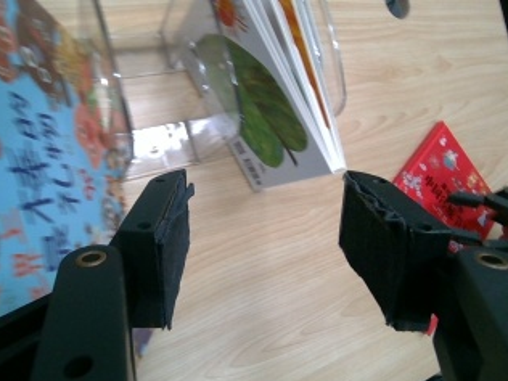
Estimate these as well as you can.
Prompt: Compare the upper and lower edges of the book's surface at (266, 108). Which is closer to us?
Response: The upper edge

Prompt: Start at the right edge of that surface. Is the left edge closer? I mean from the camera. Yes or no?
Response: No

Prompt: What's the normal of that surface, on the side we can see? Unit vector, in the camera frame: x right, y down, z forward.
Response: [-0.74, 0.50, -0.45]

